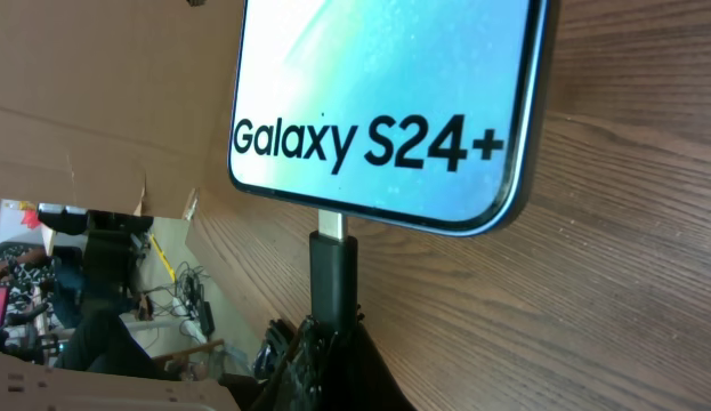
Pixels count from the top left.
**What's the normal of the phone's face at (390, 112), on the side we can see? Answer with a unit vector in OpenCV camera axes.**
x=-0.58, y=-0.03, z=-0.81

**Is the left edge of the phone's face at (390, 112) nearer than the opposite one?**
No.

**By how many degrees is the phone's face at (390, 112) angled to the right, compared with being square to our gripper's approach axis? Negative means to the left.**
-40

